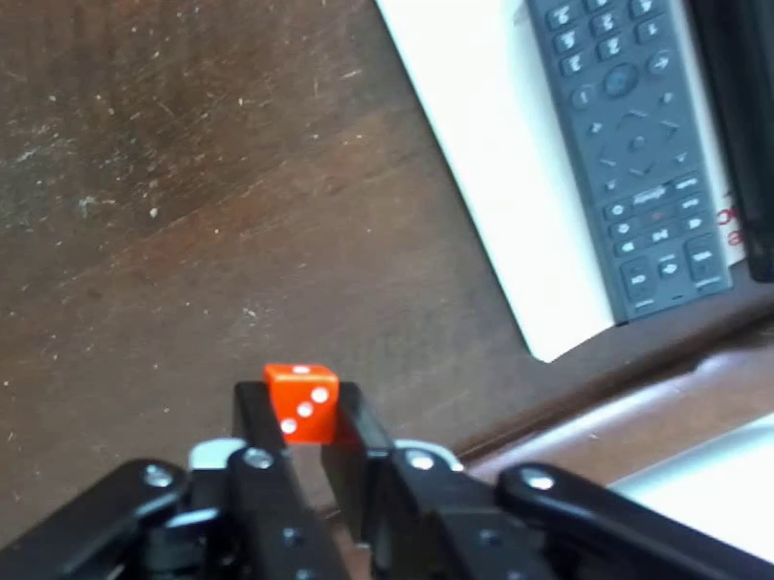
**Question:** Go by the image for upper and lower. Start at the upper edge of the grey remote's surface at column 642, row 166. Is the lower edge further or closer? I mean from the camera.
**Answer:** Further

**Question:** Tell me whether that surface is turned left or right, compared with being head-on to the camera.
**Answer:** Right

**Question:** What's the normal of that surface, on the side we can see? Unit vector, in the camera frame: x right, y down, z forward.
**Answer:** x=0.11, y=0.40, z=-0.91

